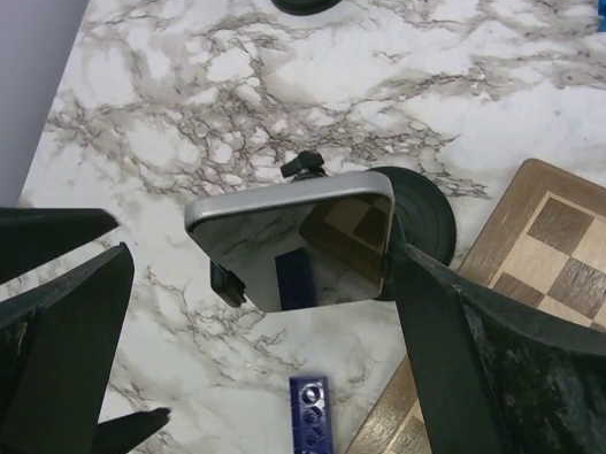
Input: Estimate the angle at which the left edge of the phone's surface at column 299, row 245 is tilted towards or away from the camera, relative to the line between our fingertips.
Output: Towards by 3 deg
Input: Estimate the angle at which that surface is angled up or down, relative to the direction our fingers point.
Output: Down by 10 deg
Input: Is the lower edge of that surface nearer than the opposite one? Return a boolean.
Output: False
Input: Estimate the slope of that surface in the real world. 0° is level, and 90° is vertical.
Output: 75 deg
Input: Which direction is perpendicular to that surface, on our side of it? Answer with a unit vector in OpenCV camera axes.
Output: x=0.09, y=0.89, z=-0.44
